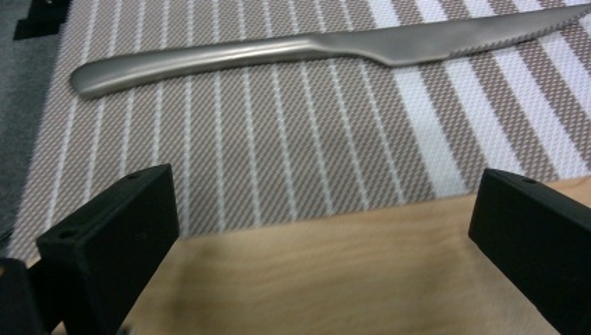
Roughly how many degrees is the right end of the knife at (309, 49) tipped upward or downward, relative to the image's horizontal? up by 5 degrees
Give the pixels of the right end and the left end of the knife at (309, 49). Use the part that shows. (586, 24) and (67, 73)
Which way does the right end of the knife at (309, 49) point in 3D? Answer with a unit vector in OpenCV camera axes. [1.00, -0.09, -0.01]
